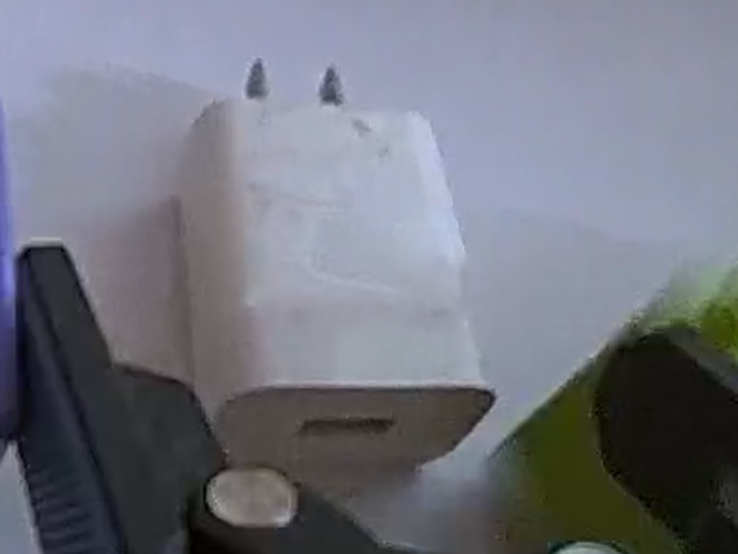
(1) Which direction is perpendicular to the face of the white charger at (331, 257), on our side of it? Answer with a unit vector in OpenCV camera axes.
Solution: x=0.31, y=-0.56, z=-0.77
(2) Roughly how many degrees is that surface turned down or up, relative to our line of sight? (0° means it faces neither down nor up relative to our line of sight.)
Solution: Up by 37 degrees
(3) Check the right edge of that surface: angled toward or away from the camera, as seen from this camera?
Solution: Away from the camera
